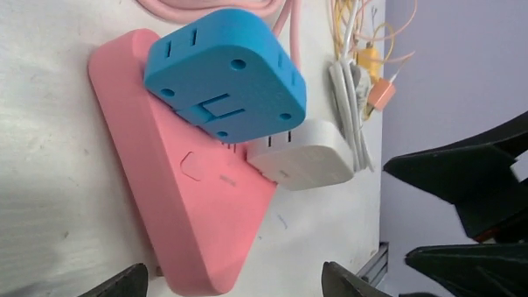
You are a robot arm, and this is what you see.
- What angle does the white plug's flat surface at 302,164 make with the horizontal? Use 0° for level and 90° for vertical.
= 79°
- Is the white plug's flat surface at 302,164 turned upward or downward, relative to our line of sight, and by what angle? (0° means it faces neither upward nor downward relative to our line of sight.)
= 62° down
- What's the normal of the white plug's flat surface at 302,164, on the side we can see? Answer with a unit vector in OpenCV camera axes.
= x=-0.04, y=0.86, z=-0.51
